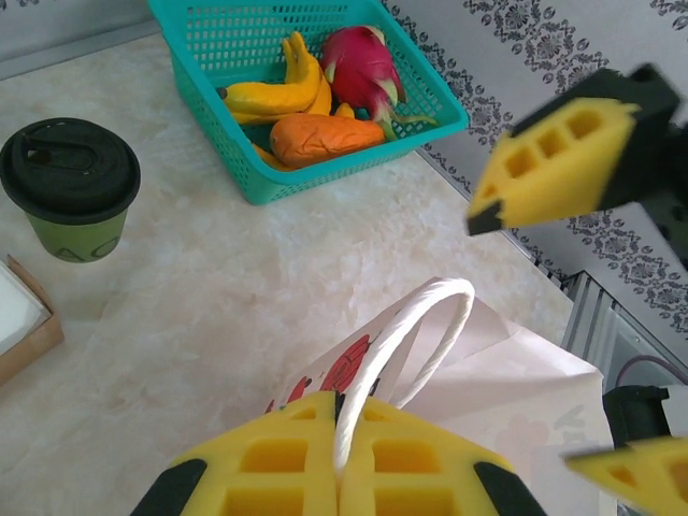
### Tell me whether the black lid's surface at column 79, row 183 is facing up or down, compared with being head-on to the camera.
up

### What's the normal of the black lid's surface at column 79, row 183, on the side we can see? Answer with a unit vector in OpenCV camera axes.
(0.44, -0.42, -0.79)

